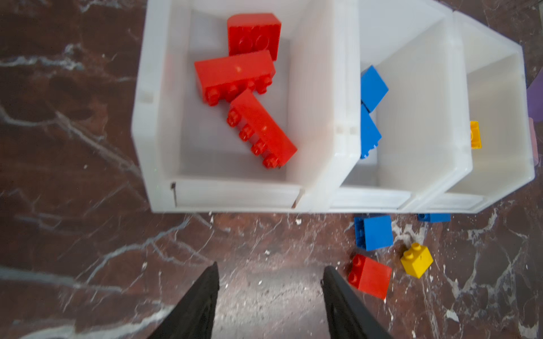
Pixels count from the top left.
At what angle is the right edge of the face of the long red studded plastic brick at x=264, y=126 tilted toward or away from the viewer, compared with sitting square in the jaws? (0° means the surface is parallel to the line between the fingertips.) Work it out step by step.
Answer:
Normal (right, down, forward): x=0.29, y=-0.06, z=-0.96
Line between the fingertips: x=1.00, y=0.00, z=0.02
Result: 16 degrees away from the viewer
